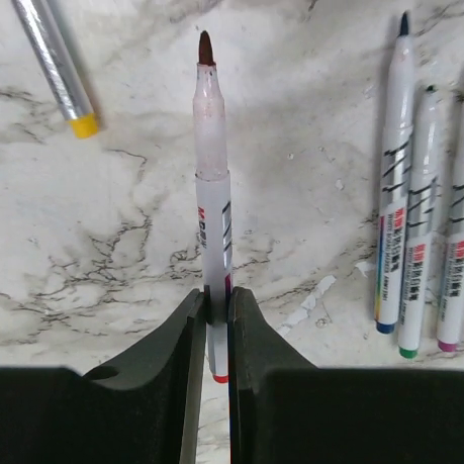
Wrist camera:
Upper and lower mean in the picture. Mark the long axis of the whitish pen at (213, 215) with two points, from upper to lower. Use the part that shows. (207, 30) and (220, 387)
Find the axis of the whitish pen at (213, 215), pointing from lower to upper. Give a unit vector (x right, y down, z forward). [0.00, -0.84, -0.55]
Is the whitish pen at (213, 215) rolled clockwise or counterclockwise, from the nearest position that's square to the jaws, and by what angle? 0 degrees
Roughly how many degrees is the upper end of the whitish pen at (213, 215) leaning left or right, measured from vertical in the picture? 2 degrees left
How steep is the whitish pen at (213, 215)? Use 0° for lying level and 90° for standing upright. 4 degrees
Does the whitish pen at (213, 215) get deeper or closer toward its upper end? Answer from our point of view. closer
